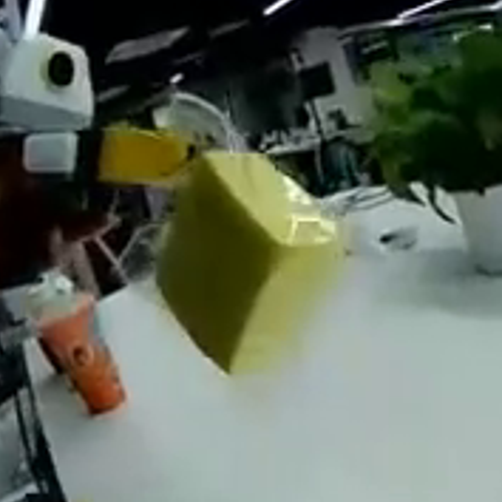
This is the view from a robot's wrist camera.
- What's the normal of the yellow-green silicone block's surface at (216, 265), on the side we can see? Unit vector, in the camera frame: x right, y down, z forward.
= [-0.70, 0.17, -0.70]
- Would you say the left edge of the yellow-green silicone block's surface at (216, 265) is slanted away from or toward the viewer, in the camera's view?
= Away from the viewer
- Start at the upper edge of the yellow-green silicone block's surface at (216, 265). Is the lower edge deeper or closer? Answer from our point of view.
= Deeper
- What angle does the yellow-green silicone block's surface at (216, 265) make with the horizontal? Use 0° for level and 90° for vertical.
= 78 degrees
